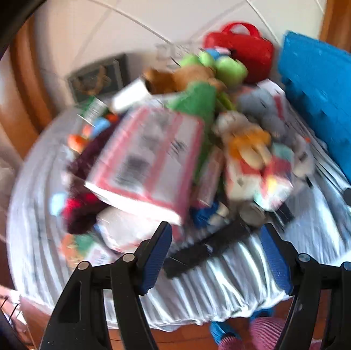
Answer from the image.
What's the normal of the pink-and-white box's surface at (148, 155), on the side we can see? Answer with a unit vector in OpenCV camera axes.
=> x=0.09, y=-0.49, z=-0.87
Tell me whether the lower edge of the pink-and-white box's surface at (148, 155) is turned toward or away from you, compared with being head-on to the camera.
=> toward
